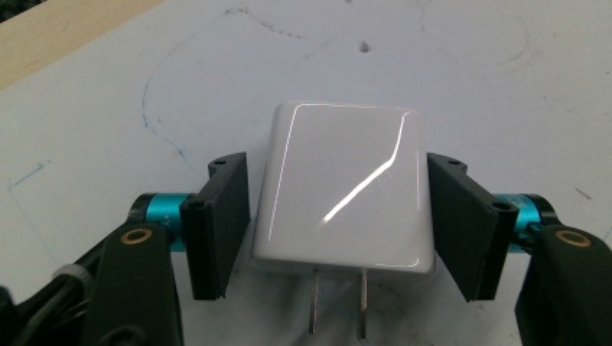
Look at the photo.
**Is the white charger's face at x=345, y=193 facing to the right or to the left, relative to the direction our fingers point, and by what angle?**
Right by 1 degree

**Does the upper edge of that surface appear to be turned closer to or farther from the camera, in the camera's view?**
Farther

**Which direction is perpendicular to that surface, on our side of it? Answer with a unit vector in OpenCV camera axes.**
(0.01, -0.40, -0.92)

